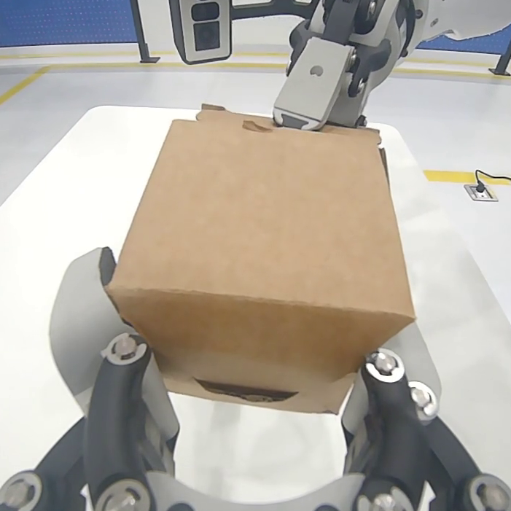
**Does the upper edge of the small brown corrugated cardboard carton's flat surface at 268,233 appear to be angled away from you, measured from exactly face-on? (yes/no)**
Yes

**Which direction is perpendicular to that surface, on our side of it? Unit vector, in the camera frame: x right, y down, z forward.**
[0.05, -0.56, -0.82]

